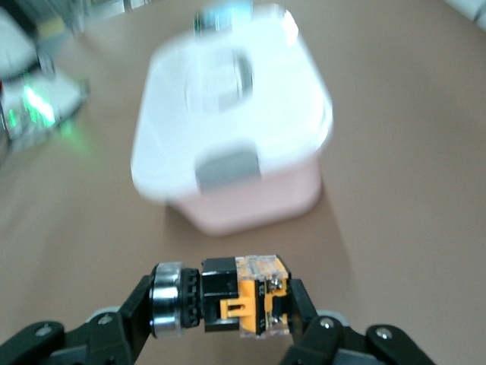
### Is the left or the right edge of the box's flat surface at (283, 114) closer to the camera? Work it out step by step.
Normal (right, down, forward): (-0.26, -0.57, -0.78)
Result: the right edge

